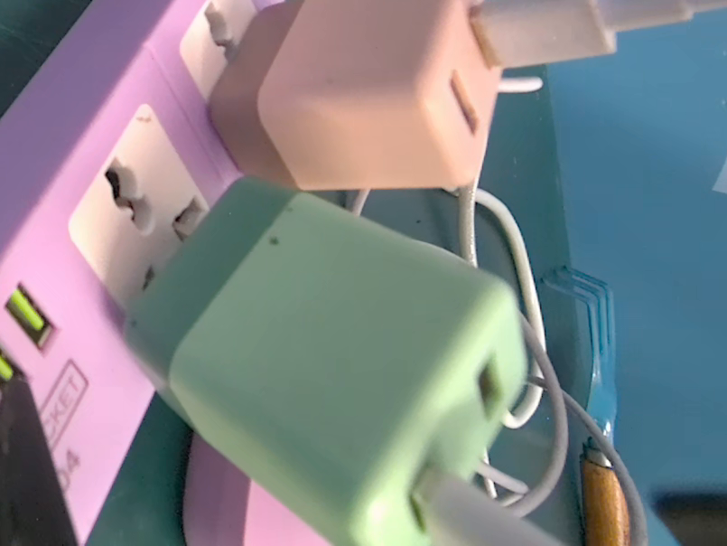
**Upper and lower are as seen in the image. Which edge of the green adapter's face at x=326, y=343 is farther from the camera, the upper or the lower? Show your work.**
Normal (right, down, forward): (-0.09, -0.53, -0.84)
Result: upper

